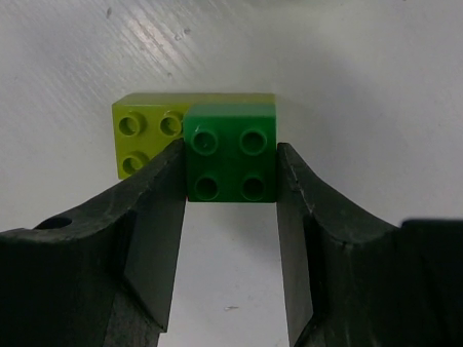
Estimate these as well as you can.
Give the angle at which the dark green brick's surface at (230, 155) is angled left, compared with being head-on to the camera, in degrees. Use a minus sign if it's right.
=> 4
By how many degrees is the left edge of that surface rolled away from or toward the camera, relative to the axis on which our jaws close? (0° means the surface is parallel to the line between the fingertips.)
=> 1 degree away
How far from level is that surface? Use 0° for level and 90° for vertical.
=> 4 degrees
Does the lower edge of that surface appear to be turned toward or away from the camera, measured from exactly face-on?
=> Away
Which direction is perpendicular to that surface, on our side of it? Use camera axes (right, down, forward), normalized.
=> (-0.07, 0.35, -0.94)
